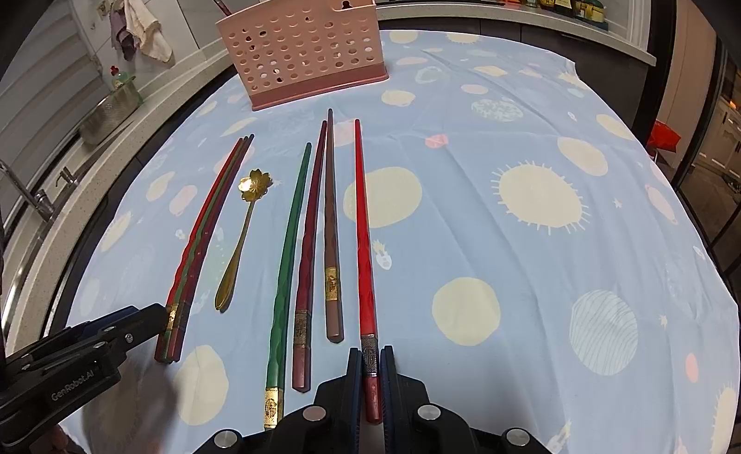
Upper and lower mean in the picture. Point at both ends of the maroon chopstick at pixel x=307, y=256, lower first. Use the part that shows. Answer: x=300, y=393 and x=325, y=121
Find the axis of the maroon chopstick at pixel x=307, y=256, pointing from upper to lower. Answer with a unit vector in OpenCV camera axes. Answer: (0.05, 0.74, -0.67)
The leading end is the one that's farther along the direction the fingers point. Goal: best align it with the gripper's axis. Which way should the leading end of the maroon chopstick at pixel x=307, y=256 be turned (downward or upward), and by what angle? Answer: turn it 45 deg down
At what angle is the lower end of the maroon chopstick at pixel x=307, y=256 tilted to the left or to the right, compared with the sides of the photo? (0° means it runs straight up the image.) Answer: 5 deg left
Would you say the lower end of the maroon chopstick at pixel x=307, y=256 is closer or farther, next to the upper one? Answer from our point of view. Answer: closer
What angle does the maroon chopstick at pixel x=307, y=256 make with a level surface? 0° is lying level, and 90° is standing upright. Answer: 1 deg
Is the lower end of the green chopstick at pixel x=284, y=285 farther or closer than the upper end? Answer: closer
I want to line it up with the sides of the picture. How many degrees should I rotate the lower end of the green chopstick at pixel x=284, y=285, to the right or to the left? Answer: turn it 7 deg right
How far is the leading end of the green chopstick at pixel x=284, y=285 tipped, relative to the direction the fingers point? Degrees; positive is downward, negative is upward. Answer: -45
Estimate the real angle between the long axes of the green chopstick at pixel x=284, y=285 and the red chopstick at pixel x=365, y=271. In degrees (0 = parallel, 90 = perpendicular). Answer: 1 deg
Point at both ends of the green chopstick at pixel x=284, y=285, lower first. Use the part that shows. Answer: x=273, y=430 and x=310, y=143
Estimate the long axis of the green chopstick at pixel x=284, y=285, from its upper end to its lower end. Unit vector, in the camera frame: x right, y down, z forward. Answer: (0.04, 0.74, -0.67)
